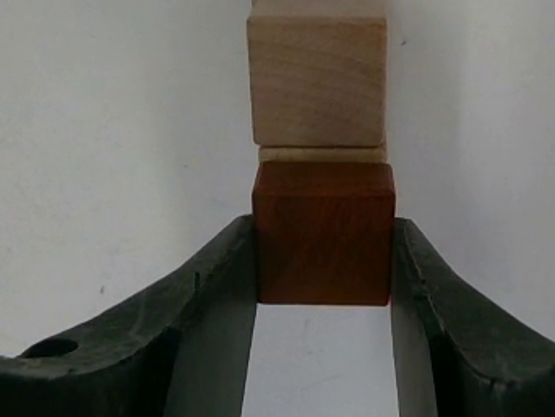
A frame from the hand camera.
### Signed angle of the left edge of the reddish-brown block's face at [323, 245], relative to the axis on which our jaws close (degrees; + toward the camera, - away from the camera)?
1

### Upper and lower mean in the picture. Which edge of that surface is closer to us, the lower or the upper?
the upper edge

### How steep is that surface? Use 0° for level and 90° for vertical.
4°

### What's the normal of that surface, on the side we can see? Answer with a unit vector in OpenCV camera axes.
(-0.10, 0.46, -0.88)

